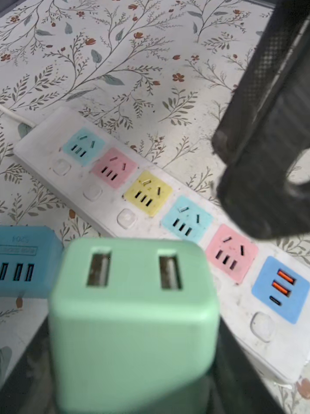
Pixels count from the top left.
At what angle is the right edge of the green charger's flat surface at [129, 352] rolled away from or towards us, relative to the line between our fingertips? Towards us by 2 degrees.
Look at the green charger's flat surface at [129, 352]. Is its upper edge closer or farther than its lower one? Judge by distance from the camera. Closer.
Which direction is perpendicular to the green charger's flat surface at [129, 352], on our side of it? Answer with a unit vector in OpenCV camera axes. [0.05, 0.39, -0.92]
